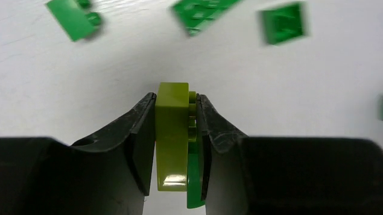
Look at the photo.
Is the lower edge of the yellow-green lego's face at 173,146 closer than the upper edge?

No

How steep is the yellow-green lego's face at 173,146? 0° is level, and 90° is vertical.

13°

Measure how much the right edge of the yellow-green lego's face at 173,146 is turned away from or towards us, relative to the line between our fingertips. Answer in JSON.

{"direction": "away", "degrees": 1}

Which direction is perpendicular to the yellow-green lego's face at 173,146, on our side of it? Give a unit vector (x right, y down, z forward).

x=0.03, y=0.50, z=-0.86

